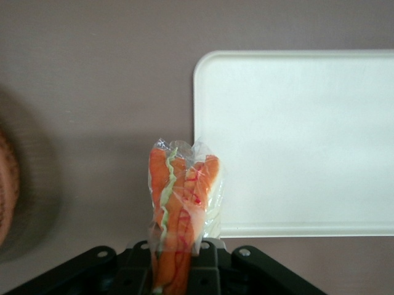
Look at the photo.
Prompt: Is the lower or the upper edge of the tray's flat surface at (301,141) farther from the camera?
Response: the lower edge

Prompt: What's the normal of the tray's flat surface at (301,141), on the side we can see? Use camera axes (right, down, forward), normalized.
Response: x=0.00, y=0.19, z=-0.98

